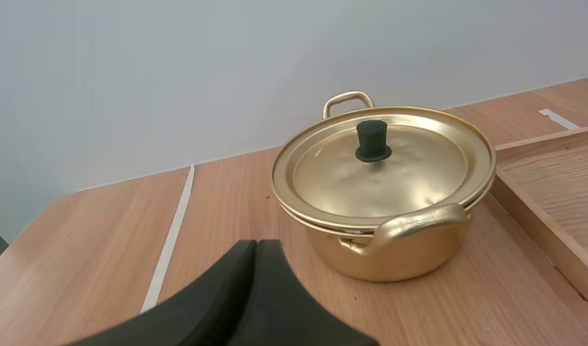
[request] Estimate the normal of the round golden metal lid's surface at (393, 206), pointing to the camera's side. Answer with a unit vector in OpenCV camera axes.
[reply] x=-0.22, y=-0.82, z=-0.53
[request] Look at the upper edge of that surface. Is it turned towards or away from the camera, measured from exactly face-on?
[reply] away
